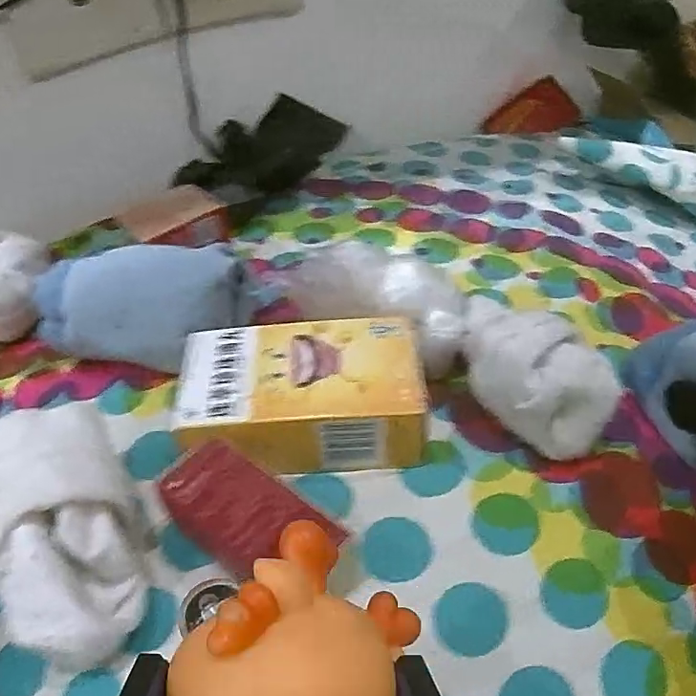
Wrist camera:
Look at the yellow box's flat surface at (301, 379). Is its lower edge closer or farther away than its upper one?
Closer.
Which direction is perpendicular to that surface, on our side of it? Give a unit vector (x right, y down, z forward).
x=-0.06, y=-0.73, z=-0.69
